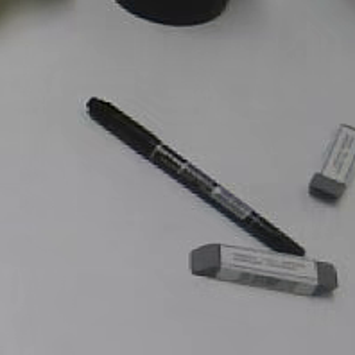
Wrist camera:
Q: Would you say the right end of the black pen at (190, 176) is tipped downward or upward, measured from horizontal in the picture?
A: Down.
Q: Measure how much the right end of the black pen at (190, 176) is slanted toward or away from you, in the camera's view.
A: Toward by 16°.
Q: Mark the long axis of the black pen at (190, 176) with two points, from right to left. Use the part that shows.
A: (300, 256) and (88, 102)
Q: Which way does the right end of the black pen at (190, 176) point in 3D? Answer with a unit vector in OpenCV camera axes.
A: [0.75, 0.60, -0.28]
